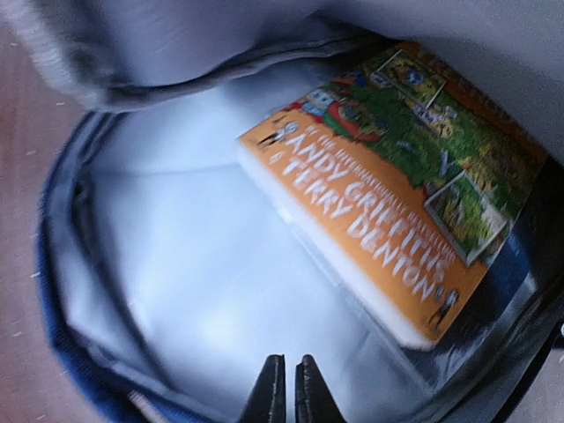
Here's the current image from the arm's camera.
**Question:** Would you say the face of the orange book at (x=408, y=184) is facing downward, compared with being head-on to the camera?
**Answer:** no

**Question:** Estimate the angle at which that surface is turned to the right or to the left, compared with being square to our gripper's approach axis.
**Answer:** to the right by 4°

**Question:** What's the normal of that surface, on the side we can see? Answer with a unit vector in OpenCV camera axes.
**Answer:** x=0.01, y=-0.33, z=-0.94

